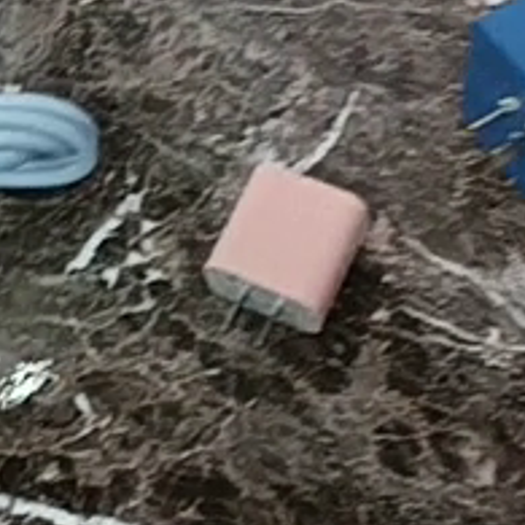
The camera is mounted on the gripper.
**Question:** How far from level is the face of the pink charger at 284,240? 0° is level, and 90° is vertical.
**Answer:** 1°

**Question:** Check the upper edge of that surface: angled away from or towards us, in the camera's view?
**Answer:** Away

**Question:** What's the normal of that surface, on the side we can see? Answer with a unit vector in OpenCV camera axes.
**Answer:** [-0.10, -0.41, -0.91]

